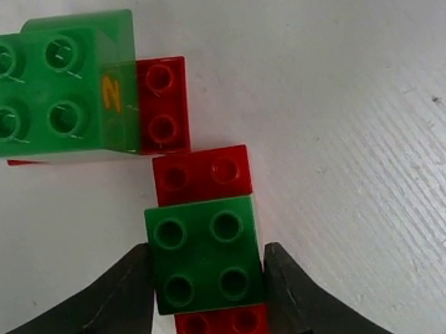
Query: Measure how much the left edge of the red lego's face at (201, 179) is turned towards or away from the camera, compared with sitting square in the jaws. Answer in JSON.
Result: {"direction": "away", "degrees": 2}
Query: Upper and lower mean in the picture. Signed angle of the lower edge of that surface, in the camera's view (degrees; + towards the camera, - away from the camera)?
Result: 5
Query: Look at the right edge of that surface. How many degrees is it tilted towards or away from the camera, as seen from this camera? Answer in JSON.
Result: {"direction": "towards", "degrees": 6}
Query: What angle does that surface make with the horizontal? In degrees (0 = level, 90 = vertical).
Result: 6 degrees.
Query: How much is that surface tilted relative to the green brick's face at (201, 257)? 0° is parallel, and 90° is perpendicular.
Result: 5 degrees.
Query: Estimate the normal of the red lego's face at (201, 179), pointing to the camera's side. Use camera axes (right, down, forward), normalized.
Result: x=-0.06, y=-0.12, z=-0.99
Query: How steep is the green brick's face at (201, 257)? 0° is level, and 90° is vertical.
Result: 2 degrees.
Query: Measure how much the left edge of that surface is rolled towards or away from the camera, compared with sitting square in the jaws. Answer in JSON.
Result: {"direction": "away", "degrees": 2}
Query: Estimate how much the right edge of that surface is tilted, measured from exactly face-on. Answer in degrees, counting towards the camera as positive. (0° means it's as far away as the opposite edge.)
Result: 6
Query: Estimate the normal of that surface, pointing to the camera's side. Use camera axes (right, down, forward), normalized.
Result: x=-0.05, y=-0.03, z=-1.00
